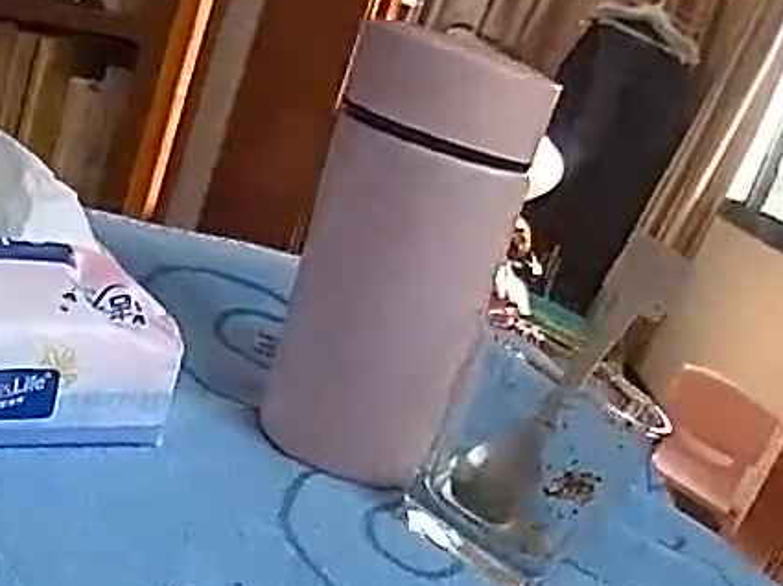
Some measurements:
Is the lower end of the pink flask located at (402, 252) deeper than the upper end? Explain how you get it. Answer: Ends: lower (330, 472); upper (469, 36)
Axis, upper to lower (right, down, forward): [-0.31, 0.91, 0.26]
Result: yes
